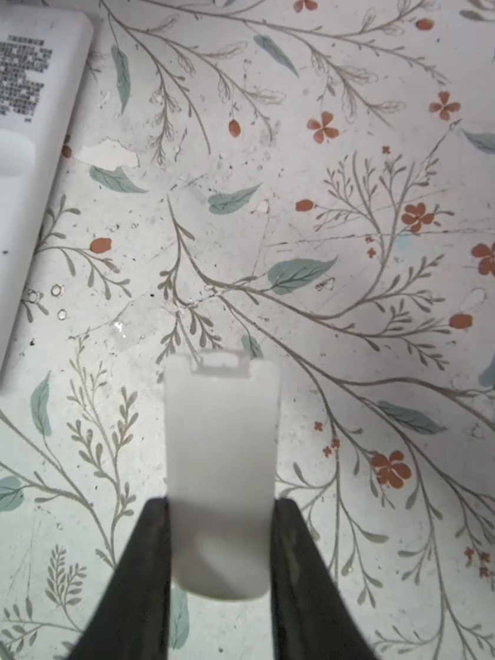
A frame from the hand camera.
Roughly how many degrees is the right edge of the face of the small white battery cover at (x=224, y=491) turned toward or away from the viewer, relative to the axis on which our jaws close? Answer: Toward the viewer by 1 degree.
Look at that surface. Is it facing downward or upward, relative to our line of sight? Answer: Downward.
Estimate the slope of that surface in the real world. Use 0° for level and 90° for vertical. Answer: 12 degrees.
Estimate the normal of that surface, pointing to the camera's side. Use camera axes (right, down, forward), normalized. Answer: x=0.05, y=0.16, z=-0.99
